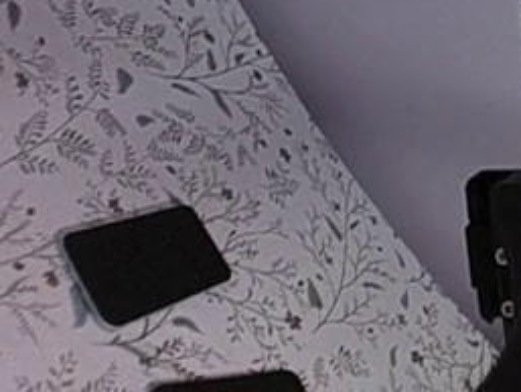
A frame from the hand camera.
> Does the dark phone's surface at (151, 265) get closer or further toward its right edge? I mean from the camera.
further
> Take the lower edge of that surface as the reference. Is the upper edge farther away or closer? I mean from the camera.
farther away
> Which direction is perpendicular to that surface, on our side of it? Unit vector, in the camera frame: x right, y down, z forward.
x=0.64, y=-0.50, z=-0.59
